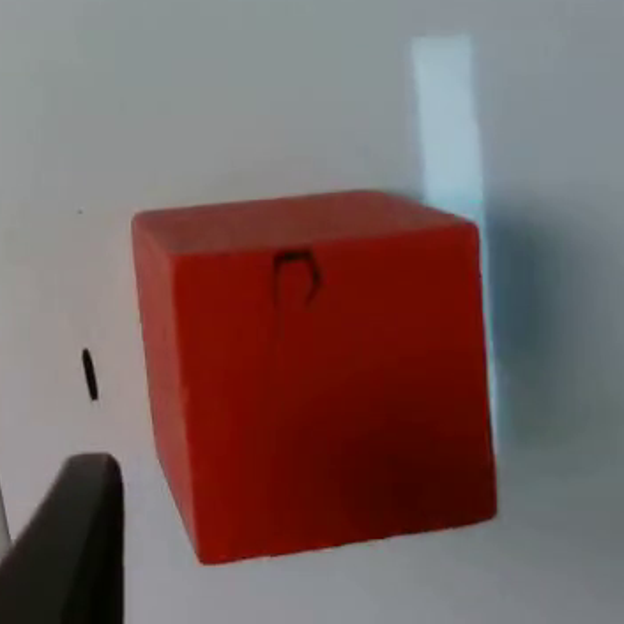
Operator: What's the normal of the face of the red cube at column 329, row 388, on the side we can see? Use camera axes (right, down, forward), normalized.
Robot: [0.27, 0.18, -0.95]
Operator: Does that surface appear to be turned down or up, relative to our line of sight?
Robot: Down.
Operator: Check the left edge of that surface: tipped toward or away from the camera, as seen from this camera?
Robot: Toward.
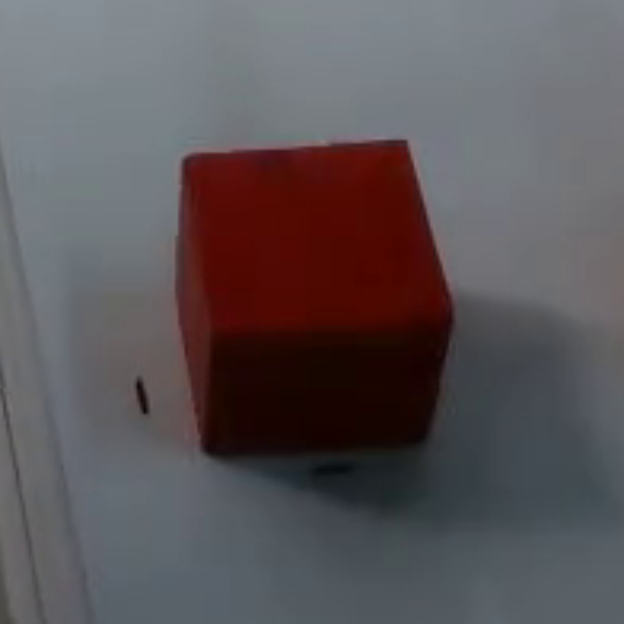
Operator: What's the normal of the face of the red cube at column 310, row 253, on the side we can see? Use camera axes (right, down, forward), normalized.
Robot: [0.08, -0.59, -0.81]
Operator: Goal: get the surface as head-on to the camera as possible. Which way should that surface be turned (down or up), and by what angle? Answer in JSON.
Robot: {"turn": "down", "degrees": 38}
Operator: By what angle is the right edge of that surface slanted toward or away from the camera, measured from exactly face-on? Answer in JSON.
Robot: {"direction": "away", "degrees": 5}
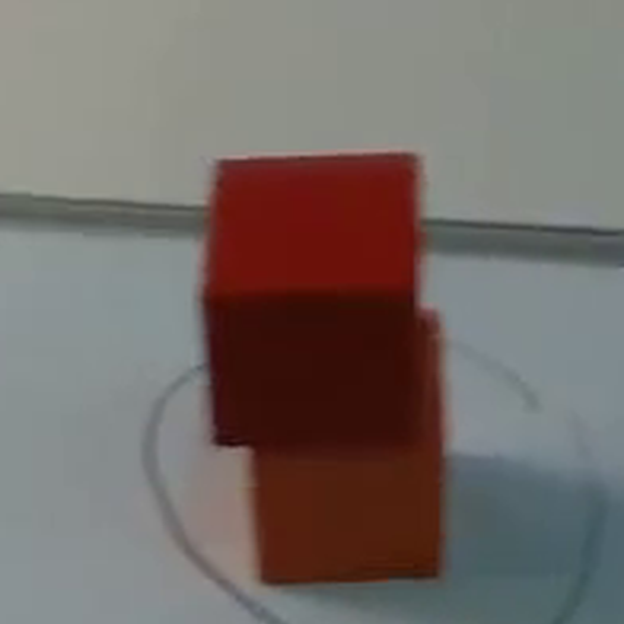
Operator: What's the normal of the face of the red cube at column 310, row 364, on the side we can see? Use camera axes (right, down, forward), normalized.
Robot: [-0.03, 0.63, -0.77]
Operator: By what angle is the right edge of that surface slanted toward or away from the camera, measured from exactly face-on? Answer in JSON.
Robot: {"direction": "toward", "degrees": 2}
